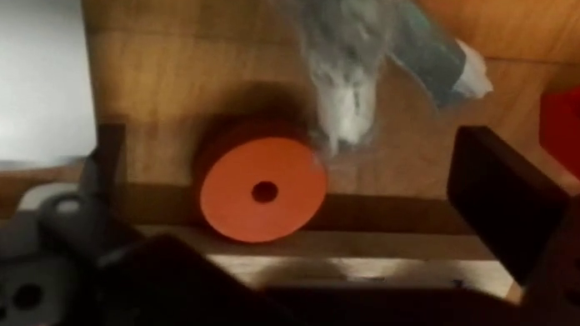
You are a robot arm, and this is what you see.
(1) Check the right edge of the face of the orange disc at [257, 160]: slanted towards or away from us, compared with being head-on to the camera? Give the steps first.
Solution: Normal (right, down, forward): x=0.29, y=0.55, z=-0.78
Result: Away.
